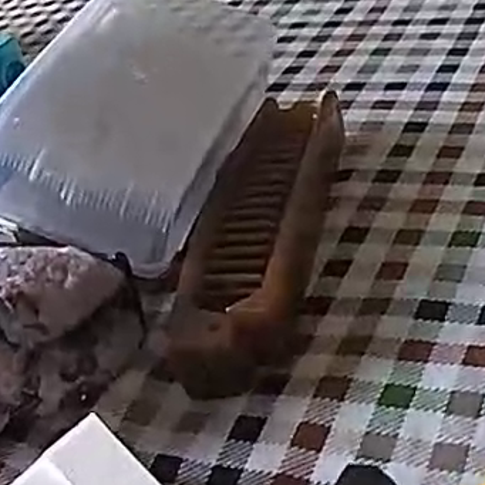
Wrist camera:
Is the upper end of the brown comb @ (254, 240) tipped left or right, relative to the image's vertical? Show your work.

Ends: upper (310, 83); lower (208, 401)
Result: right

